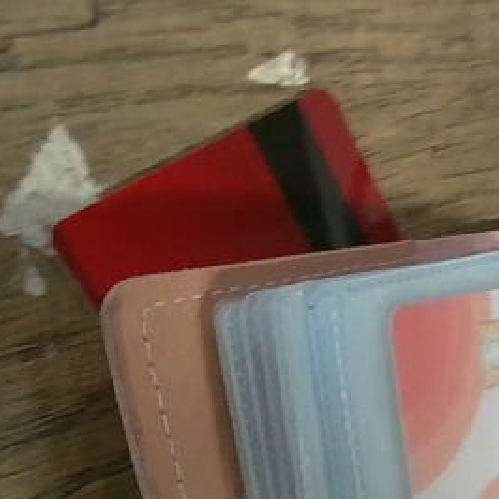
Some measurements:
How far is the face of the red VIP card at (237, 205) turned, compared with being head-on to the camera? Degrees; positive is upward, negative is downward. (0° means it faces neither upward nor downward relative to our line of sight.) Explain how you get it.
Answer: Normal (right, down, forward): (0.43, -0.16, -0.89)
Result: 13
